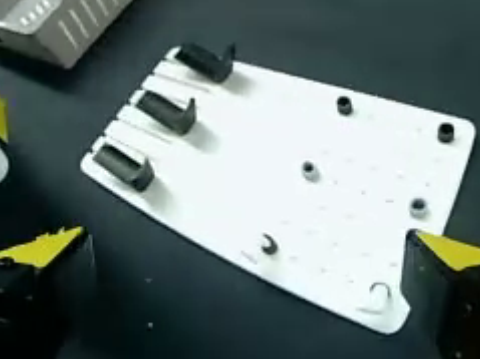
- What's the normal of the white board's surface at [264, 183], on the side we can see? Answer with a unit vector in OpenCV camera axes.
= [-0.32, -0.46, -0.83]
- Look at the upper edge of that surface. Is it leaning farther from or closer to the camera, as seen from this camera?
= farther
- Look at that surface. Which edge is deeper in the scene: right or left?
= left
